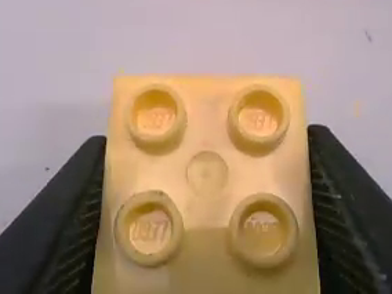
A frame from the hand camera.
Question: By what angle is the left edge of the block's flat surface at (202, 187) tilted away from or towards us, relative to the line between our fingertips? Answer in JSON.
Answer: {"direction": "away", "degrees": 2}

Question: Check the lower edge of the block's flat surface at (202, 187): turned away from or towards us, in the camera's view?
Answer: Towards

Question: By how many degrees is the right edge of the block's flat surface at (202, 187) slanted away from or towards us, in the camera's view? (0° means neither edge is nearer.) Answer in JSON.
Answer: {"direction": "towards", "degrees": 2}

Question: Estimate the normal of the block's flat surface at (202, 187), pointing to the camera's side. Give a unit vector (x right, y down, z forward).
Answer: x=-0.05, y=-0.22, z=-0.97

